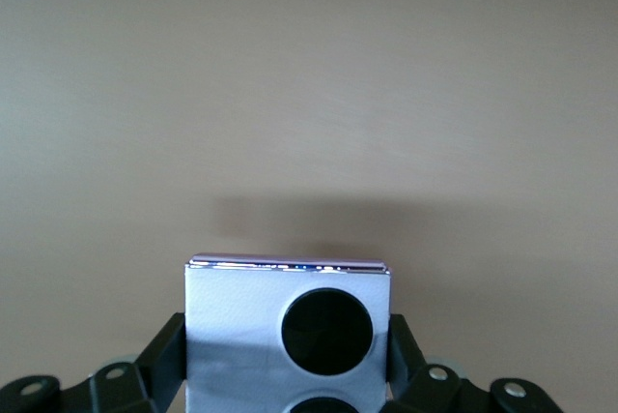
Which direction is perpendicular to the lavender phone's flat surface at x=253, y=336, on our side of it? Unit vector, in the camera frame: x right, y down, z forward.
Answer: (-0.12, 0.10, -0.99)
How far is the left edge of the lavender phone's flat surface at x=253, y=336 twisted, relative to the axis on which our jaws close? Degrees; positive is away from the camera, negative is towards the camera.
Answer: 6
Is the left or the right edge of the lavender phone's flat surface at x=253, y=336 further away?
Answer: Left
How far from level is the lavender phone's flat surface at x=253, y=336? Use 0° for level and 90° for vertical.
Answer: 1 degree
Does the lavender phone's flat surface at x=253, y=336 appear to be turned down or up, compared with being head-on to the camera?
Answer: Down
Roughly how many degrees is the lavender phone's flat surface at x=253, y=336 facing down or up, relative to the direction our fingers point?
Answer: 3 degrees up
